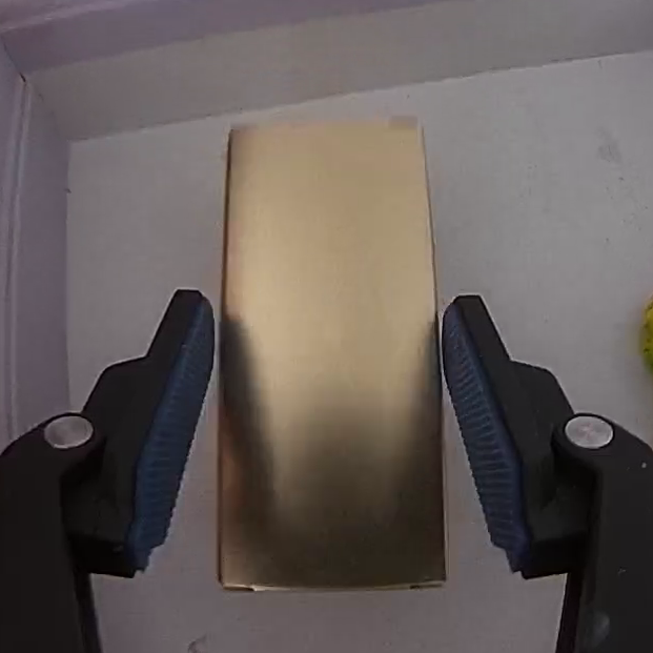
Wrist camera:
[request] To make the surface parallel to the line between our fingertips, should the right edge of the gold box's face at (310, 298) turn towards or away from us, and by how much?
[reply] turn it away from us by 4 degrees
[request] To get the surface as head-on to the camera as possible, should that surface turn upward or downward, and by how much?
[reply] turn it downward by 14 degrees
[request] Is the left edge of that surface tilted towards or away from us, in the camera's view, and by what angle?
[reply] away from us by 4 degrees
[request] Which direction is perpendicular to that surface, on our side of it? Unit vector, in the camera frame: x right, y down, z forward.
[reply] [-0.04, -0.19, -0.98]
